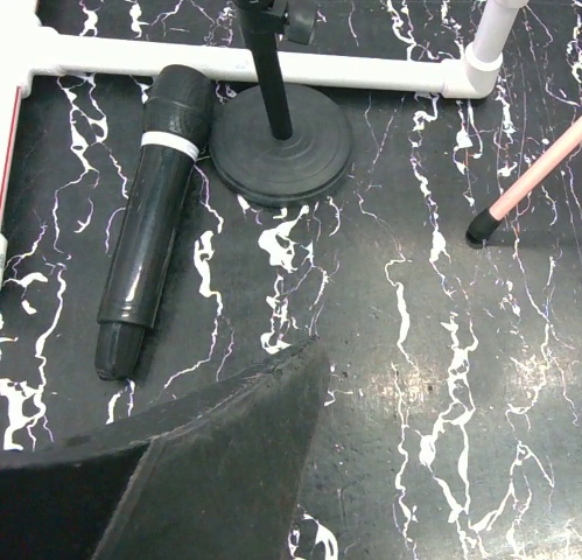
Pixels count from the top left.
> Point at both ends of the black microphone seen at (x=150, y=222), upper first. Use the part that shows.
(x=189, y=67) and (x=111, y=380)
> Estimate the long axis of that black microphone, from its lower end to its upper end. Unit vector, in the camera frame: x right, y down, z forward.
[0.15, -0.96, 0.24]
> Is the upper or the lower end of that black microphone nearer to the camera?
Lower
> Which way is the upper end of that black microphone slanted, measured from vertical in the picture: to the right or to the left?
Right
